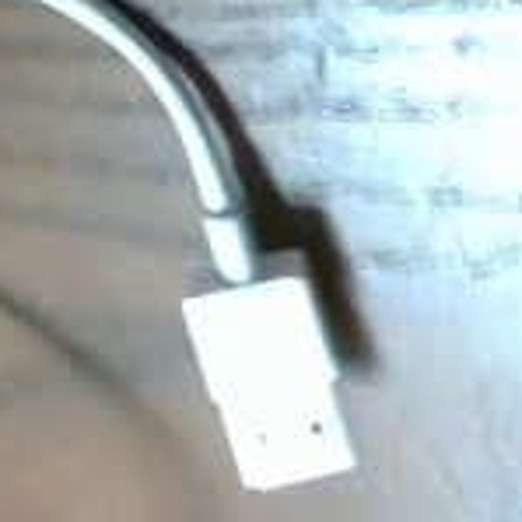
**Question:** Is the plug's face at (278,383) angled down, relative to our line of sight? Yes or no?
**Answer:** Yes.

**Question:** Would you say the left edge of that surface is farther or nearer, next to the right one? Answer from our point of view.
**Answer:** Farther.

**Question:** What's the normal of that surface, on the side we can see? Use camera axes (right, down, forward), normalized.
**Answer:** x=-0.14, y=0.62, z=-0.77

